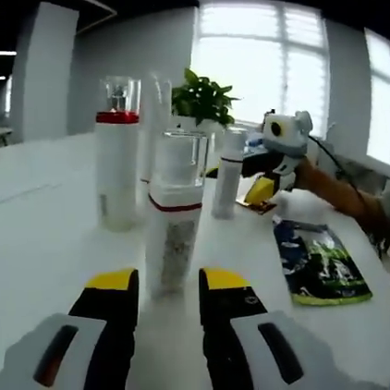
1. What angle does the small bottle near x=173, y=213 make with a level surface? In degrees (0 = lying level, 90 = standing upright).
88 degrees
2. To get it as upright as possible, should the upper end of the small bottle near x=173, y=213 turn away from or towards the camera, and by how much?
0 degrees
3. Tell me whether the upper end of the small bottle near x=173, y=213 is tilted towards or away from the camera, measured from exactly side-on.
Towards the camera
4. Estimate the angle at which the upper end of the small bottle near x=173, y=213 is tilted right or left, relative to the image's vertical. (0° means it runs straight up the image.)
Right by 5 degrees
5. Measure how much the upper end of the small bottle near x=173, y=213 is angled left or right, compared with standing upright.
Left by 2 degrees
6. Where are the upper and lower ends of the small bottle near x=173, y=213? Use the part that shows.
x=179, y=129 and x=166, y=296
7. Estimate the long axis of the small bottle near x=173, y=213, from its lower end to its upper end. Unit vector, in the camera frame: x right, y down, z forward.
[0.11, -0.91, -0.39]
